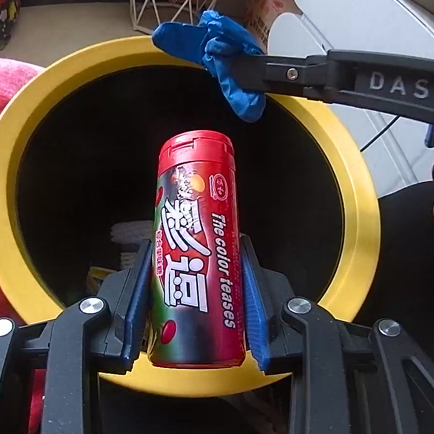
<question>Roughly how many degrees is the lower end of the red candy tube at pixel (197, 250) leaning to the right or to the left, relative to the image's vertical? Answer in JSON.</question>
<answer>{"direction": "none", "degrees": 0}</answer>
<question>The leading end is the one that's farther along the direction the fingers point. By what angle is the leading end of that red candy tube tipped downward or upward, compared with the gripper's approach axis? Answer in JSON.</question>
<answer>{"direction": "up", "degrees": 45}</answer>
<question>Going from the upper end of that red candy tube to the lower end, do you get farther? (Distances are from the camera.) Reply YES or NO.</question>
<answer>NO</answer>
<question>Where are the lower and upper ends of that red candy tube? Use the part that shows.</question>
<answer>(198, 368) and (196, 130)</answer>
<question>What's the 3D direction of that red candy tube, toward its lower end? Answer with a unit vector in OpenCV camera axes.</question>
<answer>[0.03, 0.93, -0.37]</answer>
